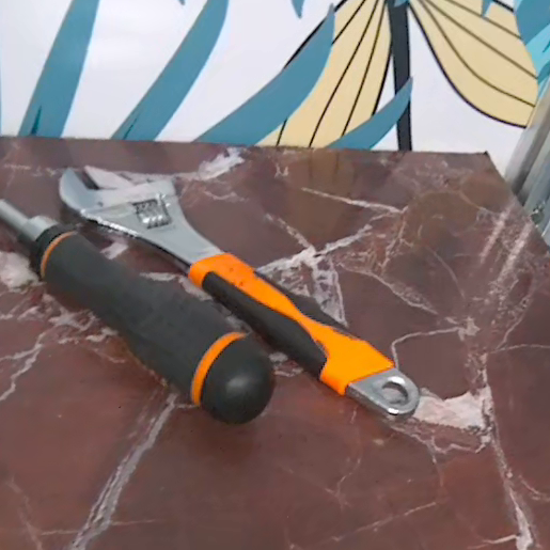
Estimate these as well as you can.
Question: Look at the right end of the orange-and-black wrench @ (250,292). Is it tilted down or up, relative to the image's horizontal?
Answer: down

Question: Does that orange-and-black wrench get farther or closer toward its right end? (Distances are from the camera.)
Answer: closer

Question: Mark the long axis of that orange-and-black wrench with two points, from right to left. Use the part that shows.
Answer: (411,414) and (72,158)

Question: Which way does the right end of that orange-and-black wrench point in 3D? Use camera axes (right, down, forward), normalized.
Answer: x=0.76, y=0.51, z=-0.41

